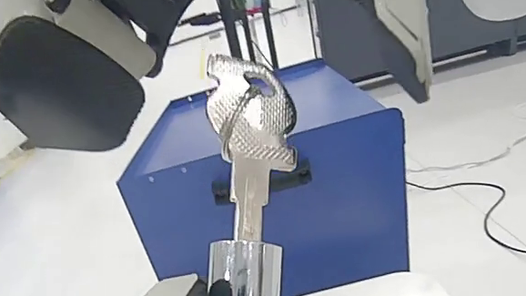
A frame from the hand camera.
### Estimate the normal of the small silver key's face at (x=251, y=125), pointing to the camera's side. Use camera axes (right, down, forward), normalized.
[0.04, -0.34, -0.94]

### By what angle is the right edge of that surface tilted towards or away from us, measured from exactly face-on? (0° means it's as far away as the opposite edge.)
1 deg away from us

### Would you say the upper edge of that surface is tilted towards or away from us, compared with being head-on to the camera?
away from us

